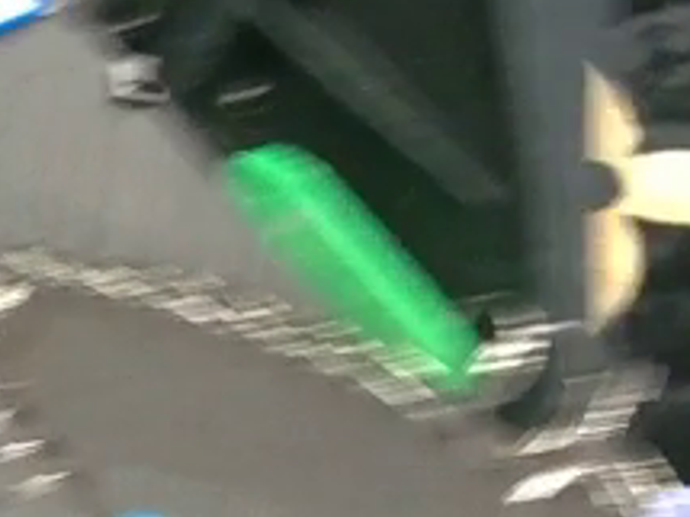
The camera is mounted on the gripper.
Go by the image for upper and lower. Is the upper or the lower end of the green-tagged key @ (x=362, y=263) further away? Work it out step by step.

Ends: upper (x=248, y=142); lower (x=474, y=383)
Axis, lower to upper (right, down, forward): (-0.67, -0.70, 0.25)
Result: upper

